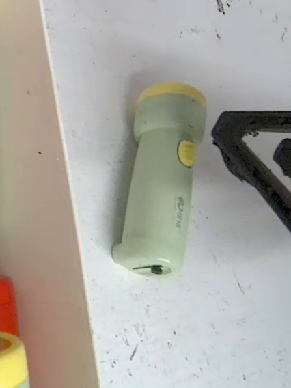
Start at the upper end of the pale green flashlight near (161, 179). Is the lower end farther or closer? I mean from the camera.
closer
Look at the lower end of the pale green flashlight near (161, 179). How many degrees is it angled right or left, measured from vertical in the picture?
left by 6°
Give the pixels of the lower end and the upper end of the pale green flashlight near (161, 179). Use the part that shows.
(151, 275) and (170, 82)
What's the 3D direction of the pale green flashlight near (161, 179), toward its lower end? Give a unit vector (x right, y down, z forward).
(-0.11, 0.89, -0.43)
